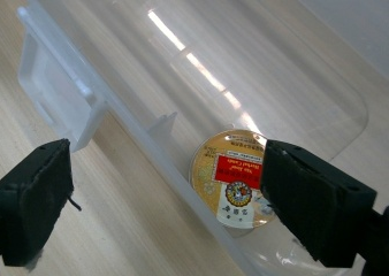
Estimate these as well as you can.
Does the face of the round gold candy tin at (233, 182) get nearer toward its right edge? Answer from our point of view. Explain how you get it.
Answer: Normal (right, down, forward): x=0.15, y=-0.21, z=-0.96
Result: no
